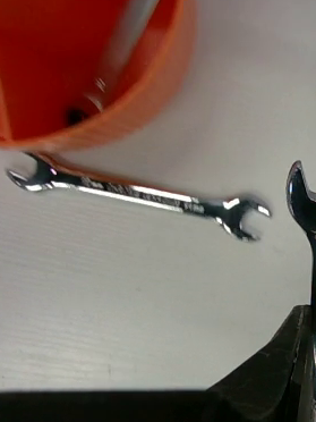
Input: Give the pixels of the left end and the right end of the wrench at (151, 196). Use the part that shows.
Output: (8, 164) and (268, 222)
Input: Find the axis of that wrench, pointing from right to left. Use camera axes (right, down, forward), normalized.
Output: x=-0.97, y=-0.21, z=0.12
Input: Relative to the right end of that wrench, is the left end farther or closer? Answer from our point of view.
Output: farther
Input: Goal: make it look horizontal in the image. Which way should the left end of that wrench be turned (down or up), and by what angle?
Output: turn it down by 12°
